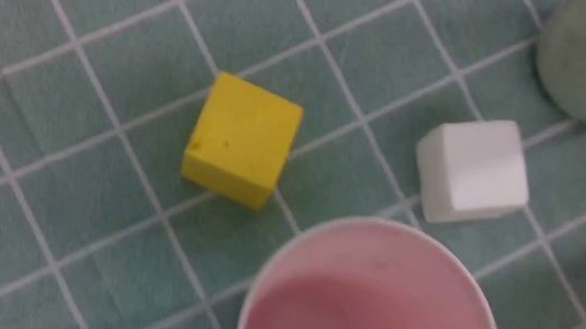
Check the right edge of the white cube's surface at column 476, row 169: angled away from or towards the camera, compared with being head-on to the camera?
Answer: away from the camera
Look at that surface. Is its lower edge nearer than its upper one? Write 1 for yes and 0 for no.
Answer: 1
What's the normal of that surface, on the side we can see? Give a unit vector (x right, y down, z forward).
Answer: [0.21, -0.34, -0.91]
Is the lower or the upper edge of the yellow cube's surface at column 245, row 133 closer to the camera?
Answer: the lower edge
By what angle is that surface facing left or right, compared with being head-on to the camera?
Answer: 7 deg right
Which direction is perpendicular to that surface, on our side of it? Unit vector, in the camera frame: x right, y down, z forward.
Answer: [0.18, -0.32, -0.93]
